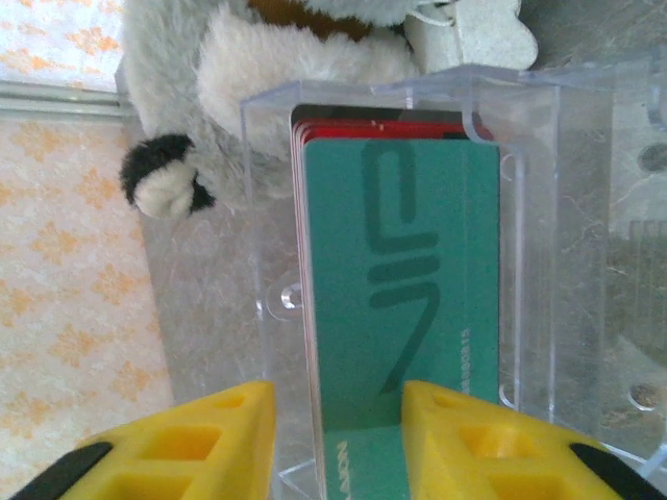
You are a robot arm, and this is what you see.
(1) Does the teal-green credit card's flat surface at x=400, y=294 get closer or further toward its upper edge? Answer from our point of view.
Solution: Closer.
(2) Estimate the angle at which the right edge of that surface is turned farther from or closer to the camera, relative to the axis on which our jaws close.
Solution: Farther from the camera by 22 deg.
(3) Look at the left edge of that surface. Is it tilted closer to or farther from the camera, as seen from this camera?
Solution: Closer to the camera.
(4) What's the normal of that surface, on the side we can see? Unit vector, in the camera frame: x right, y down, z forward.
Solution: x=0.36, y=0.12, z=-0.92
